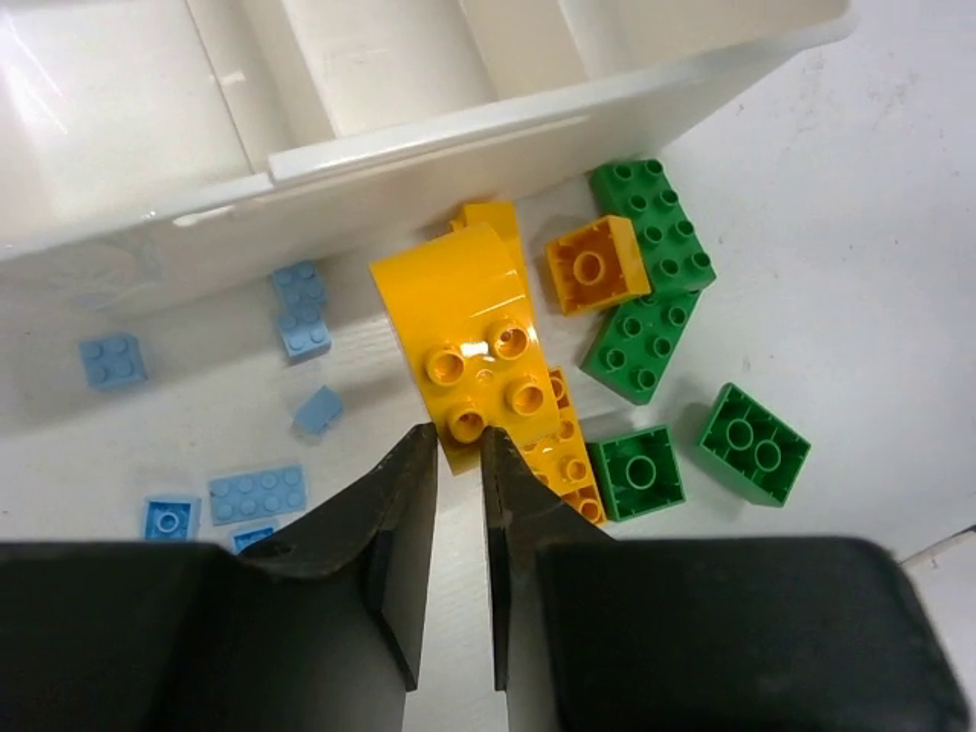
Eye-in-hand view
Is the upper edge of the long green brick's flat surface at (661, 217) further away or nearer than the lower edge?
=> Further away.
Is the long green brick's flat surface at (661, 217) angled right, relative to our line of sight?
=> Yes.
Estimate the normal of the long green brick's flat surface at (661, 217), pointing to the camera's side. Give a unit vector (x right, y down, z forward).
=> (0.21, -0.33, -0.92)
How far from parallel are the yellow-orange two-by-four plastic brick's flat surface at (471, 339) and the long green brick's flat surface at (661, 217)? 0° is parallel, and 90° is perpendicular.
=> 24 deg.
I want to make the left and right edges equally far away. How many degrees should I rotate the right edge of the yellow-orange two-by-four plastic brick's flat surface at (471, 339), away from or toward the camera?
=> Turn it toward the camera by 7 deg.
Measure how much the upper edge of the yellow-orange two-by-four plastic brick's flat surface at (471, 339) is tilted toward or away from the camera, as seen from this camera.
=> Toward the camera by 2 deg.
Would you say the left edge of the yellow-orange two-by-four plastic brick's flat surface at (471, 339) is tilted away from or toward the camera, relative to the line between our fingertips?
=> Toward the camera.
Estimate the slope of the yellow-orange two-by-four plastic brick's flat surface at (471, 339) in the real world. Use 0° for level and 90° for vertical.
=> 14 deg.
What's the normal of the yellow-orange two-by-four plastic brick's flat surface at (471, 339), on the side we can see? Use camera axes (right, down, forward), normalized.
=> (0.16, 0.08, -0.98)
